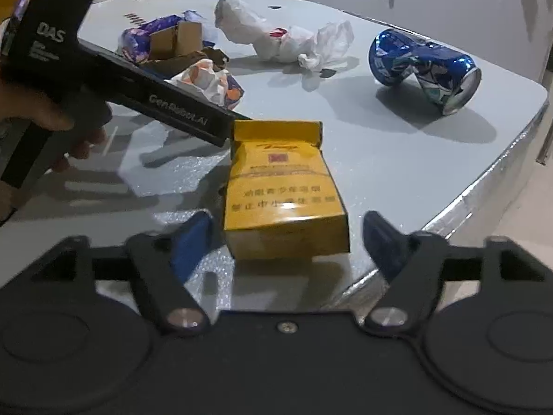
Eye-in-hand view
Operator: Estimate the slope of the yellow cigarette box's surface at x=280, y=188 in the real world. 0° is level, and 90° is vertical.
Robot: 5 degrees
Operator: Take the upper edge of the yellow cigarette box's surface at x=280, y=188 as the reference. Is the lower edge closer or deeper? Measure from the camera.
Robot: closer
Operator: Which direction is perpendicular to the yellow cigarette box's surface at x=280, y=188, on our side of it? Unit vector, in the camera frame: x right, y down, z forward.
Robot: (-0.09, -0.72, -0.69)
